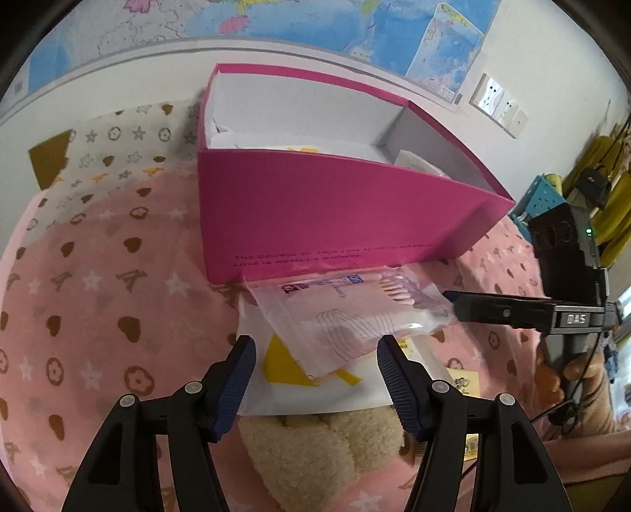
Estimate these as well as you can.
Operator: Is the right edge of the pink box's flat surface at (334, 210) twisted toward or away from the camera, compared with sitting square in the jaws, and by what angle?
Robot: 16 deg away from the camera
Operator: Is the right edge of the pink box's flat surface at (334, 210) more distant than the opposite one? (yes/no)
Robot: yes
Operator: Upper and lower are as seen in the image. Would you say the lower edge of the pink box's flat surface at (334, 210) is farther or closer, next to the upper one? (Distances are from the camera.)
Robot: farther
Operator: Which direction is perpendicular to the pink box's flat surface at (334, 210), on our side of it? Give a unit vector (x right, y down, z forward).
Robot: (0.28, 0.81, -0.51)
